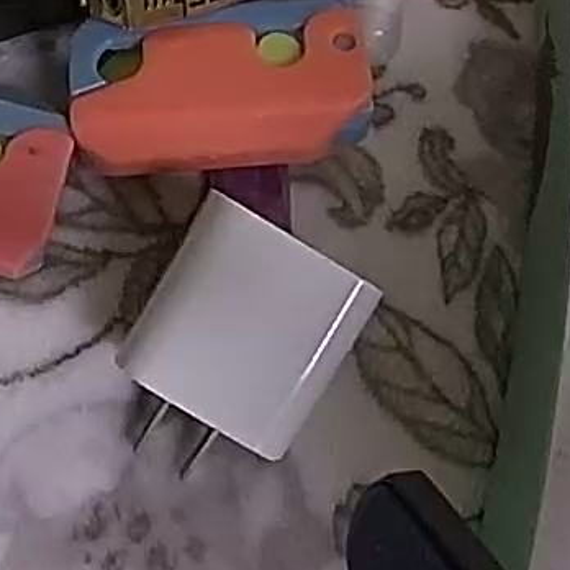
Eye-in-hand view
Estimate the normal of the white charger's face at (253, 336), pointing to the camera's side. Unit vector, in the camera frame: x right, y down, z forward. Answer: [0.15, 0.14, -0.98]
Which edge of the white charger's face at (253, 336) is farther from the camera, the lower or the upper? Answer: Lower.
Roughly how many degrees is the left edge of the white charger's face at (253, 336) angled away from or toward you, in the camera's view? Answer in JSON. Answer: {"direction": "toward", "degrees": 7}
